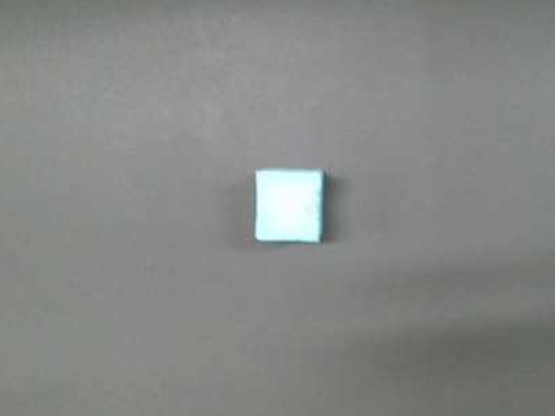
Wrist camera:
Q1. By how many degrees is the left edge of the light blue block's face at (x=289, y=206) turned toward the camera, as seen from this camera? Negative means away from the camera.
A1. -6

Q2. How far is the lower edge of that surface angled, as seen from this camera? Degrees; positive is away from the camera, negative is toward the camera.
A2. -3

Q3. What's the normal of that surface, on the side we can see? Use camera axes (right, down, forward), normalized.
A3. x=-0.13, y=-0.04, z=-0.99

